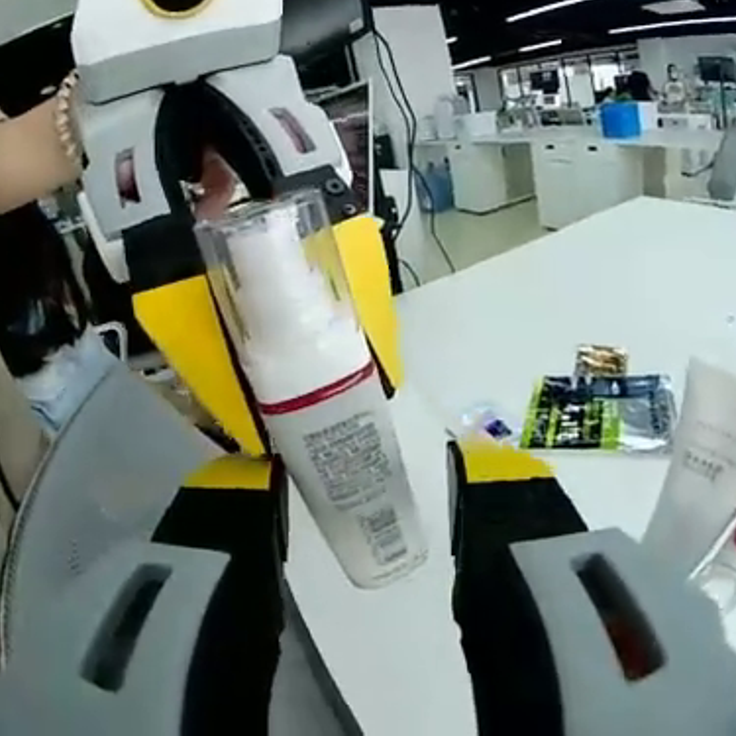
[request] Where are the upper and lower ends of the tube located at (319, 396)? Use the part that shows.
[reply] (259, 202) and (392, 581)
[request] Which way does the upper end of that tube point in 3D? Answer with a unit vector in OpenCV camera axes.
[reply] [-0.24, -0.86, -0.44]
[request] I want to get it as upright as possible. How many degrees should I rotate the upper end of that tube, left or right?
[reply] Turn it 1 deg right
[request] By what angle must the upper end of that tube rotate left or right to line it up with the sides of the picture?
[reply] Turn it 19 deg right
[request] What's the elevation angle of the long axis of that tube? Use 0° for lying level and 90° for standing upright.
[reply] 83 deg
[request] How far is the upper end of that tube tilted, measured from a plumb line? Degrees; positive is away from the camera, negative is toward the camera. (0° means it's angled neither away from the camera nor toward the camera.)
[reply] 7
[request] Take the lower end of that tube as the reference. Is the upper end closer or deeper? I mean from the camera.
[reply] Closer
